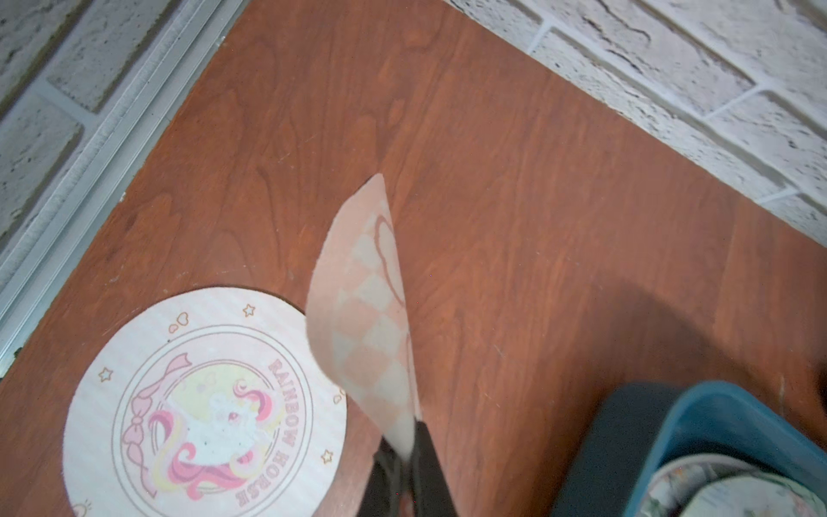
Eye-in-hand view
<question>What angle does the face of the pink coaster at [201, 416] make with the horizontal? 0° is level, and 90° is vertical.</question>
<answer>1 degree</answer>
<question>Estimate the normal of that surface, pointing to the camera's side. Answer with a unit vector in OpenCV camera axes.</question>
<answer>x=0.18, y=-0.13, z=-0.97</answer>
